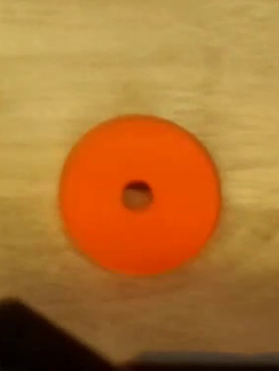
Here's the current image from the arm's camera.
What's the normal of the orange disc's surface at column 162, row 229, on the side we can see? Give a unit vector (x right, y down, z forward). (0.06, 0.12, -0.99)
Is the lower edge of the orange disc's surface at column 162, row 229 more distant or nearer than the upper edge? more distant
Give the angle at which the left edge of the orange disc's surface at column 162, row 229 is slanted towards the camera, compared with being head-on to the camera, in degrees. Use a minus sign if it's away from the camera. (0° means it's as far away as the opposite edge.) 5
